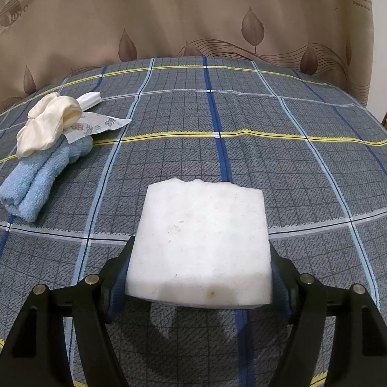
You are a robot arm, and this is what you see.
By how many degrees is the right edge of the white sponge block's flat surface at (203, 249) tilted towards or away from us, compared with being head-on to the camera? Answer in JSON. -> {"direction": "away", "degrees": 4}
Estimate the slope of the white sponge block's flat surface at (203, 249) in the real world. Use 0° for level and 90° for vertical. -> 3°.
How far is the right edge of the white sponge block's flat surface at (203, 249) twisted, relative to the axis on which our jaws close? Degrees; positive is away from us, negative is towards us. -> 2
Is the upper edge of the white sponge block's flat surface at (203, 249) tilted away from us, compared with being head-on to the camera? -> Yes.
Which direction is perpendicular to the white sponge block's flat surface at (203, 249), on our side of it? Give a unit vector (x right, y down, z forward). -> [0.02, -0.58, -0.81]
